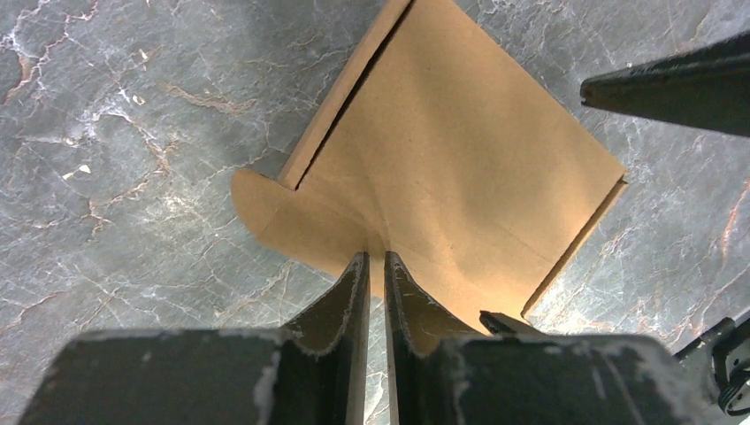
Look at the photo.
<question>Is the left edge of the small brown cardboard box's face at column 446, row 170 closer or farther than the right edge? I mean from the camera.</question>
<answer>Closer.</answer>
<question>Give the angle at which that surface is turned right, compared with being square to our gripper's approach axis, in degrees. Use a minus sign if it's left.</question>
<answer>16</answer>
